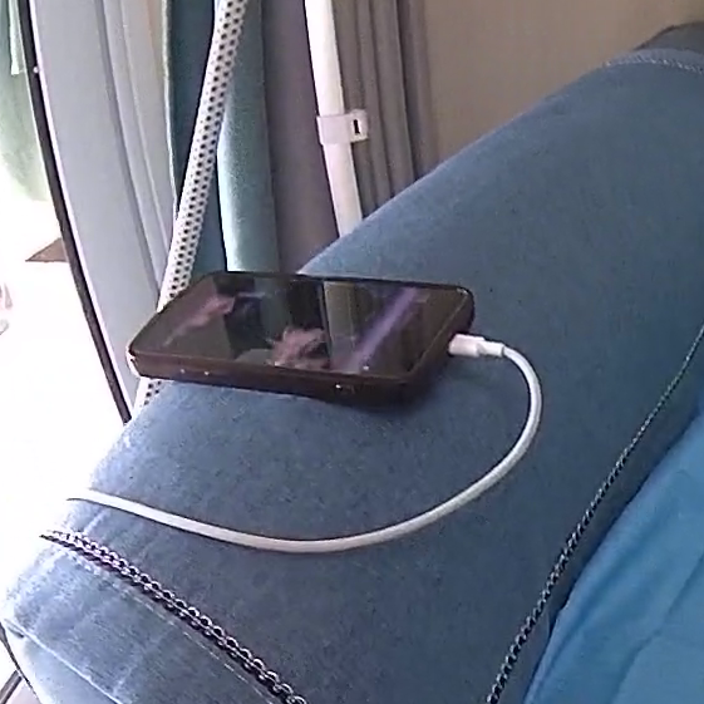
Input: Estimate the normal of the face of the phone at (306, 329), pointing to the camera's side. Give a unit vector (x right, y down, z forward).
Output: (-0.19, -0.83, -0.52)
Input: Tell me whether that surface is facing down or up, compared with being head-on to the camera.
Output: Up.
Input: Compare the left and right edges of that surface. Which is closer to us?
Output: Right.
